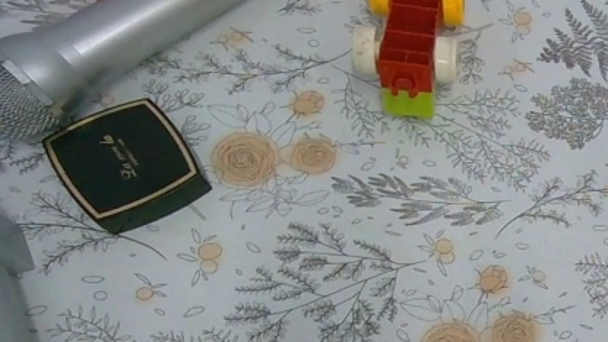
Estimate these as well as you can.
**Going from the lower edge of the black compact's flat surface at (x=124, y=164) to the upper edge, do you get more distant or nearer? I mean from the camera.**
more distant

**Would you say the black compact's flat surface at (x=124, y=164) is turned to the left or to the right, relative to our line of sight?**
to the left

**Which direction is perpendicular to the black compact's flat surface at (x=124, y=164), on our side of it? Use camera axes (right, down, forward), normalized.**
x=-0.21, y=-0.50, z=-0.84

